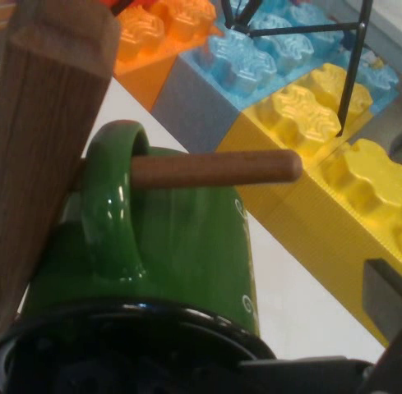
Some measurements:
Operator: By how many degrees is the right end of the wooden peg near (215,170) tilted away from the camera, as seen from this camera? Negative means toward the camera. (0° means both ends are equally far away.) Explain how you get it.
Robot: Ends: right (302,166); left (130,174)
Axis, left to right (right, down, forward): [0.99, -0.04, -0.14]
Result: -7
